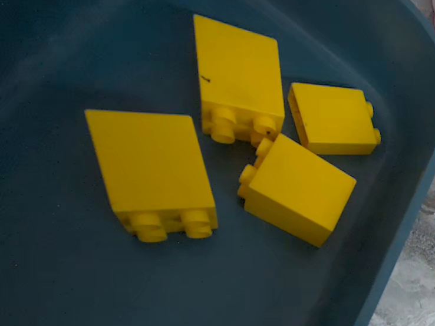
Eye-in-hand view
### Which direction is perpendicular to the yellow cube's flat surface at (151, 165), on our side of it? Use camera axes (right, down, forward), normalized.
x=0.00, y=-0.39, z=-0.92

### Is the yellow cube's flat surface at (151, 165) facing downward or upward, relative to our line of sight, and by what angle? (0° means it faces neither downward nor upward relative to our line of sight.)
22° up

